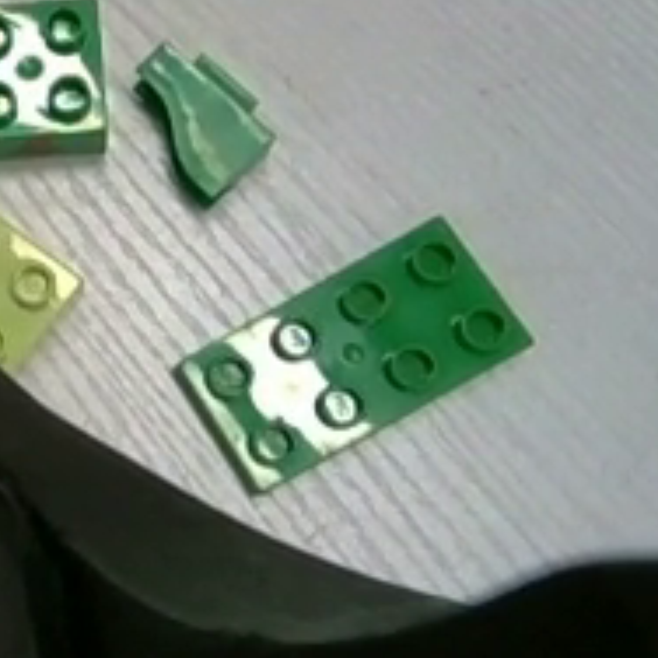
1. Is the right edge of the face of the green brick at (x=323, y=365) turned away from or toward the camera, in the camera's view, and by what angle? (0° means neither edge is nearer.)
Away from the camera by 7 deg.
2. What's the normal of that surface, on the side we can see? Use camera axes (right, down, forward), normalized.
[0.13, -0.10, -0.99]
